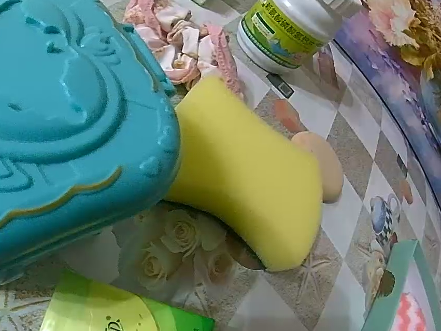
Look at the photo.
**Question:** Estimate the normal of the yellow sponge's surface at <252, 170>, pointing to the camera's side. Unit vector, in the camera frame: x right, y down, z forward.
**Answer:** [0.53, -0.36, -0.77]

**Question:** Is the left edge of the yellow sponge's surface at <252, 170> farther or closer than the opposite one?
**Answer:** closer

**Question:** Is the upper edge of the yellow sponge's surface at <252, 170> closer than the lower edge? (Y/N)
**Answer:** N

